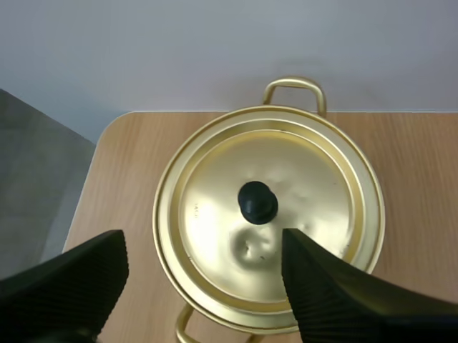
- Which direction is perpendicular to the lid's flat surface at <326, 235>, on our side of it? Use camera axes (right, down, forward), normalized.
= x=-0.23, y=-0.35, z=-0.91
